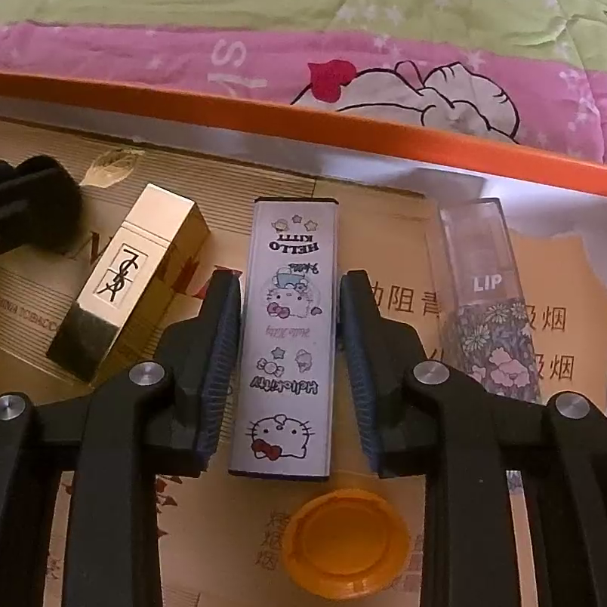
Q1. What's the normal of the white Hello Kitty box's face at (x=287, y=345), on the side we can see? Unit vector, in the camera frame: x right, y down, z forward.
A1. [-0.02, -0.30, -0.95]

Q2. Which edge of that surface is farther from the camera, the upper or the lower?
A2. Upper

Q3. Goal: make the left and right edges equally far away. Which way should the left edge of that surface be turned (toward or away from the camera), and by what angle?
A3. Turn it 3° toward the camera

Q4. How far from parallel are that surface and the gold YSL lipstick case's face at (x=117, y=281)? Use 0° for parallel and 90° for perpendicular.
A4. 3°

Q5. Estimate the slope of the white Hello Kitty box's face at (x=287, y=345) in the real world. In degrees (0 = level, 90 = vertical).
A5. 3°

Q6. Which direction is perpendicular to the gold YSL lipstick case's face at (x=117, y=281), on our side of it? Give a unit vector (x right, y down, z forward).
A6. [-0.01, -0.25, -0.97]

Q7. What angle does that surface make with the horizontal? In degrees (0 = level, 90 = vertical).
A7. 2°

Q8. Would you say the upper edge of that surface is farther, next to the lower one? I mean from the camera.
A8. Yes

